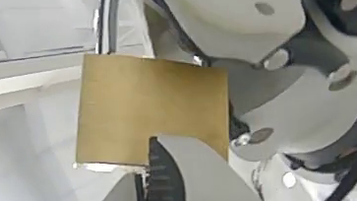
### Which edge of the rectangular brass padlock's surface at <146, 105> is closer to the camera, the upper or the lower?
the lower edge

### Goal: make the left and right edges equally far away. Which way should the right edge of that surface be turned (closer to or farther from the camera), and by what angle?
turn it 2° closer to the camera

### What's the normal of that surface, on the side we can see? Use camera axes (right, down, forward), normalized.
x=0.10, y=-0.30, z=-0.95

